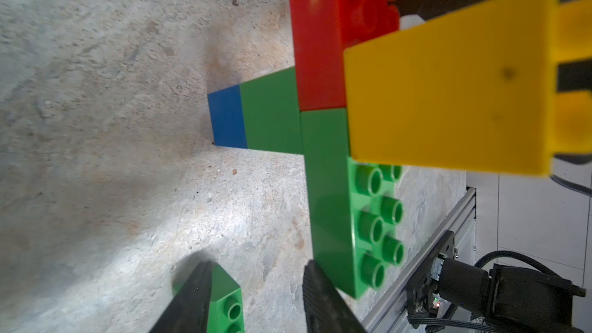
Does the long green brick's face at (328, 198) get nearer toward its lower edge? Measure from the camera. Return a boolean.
False

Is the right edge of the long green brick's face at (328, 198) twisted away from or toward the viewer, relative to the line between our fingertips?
Toward the viewer.

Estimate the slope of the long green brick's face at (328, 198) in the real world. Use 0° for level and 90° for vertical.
86°.

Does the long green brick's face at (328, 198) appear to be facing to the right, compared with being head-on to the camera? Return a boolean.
False

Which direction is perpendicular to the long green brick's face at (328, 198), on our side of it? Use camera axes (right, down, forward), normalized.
x=-0.64, y=0.23, z=-0.73

